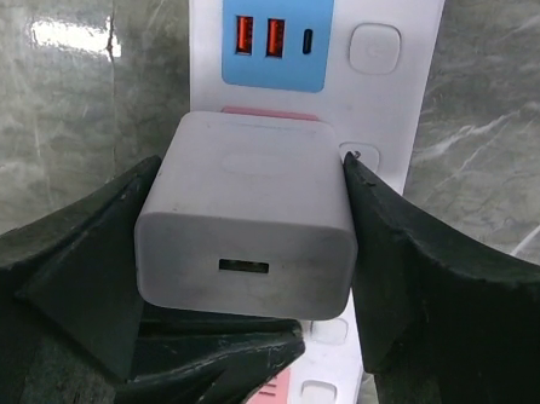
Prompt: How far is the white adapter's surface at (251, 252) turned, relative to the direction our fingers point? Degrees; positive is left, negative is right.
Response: 2

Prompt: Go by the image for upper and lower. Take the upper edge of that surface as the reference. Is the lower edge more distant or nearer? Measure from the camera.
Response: More distant.

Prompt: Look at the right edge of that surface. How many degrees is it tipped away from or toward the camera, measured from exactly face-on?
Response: 6° toward.

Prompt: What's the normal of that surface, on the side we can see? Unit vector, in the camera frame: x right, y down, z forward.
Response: (-0.04, 0.55, -0.84)

